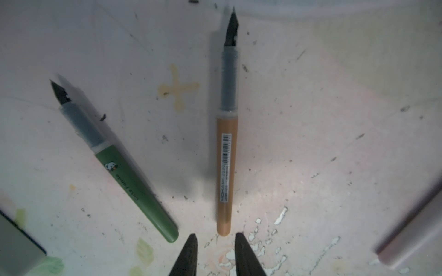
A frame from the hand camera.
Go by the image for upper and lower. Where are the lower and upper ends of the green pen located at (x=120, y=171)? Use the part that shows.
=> (x=176, y=239) and (x=47, y=81)
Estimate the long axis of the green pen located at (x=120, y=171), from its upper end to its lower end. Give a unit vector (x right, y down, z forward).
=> [0.50, 0.83, 0.24]
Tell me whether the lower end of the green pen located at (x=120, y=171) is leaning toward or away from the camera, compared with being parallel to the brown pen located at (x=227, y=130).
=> Toward.
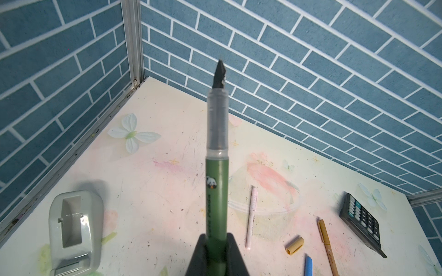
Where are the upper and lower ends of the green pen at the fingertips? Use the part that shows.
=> (x=218, y=60) and (x=215, y=275)
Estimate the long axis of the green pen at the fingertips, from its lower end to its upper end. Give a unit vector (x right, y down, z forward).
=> [0.01, -1.00, 0.01]
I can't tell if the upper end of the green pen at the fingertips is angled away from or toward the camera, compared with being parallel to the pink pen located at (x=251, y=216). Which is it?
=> Toward.
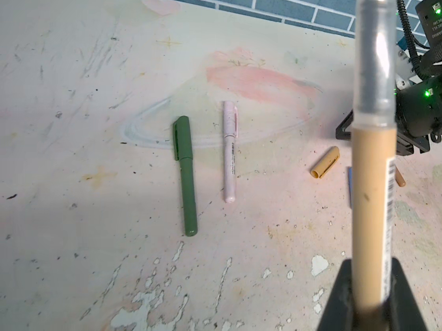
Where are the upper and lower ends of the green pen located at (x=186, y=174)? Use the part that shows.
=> (x=180, y=116) and (x=193, y=235)
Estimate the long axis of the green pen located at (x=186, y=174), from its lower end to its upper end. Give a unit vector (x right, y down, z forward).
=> [-0.17, -0.83, 0.52]
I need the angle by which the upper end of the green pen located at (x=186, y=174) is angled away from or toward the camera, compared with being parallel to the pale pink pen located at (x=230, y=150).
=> 0 degrees.
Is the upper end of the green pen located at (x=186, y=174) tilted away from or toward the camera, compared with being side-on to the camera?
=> Away.
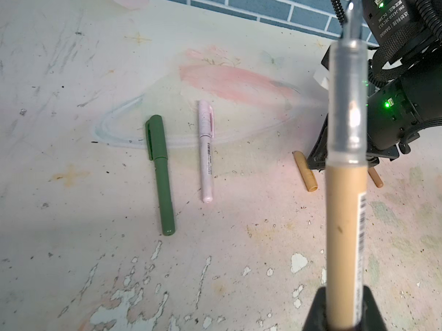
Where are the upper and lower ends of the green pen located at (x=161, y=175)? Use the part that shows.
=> (x=153, y=115) and (x=170, y=235)
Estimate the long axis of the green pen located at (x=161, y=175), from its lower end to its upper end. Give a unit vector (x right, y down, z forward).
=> [-0.21, -0.83, 0.52]
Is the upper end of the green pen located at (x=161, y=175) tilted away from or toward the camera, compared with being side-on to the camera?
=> Away.
